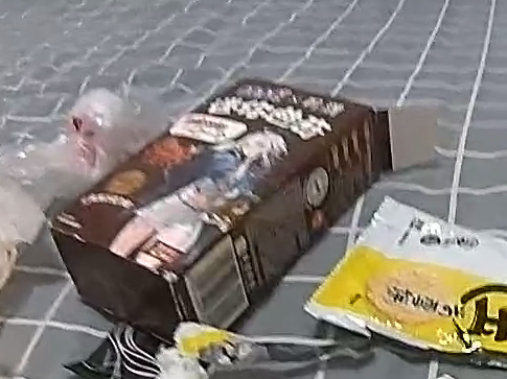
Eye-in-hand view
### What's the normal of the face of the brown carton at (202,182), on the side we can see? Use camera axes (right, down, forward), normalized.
[-0.15, -0.82, -0.55]

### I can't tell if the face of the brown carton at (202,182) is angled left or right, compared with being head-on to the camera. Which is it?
Left

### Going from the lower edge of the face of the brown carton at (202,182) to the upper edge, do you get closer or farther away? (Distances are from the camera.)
Farther away

